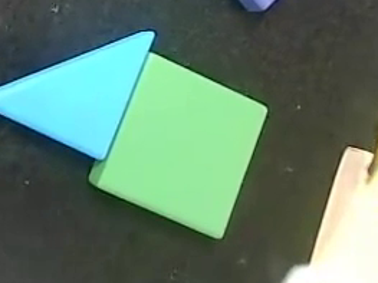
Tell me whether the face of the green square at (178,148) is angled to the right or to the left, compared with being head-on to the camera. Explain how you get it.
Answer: Normal (right, down, forward): (0.46, 0.15, -0.88)
Result: to the right
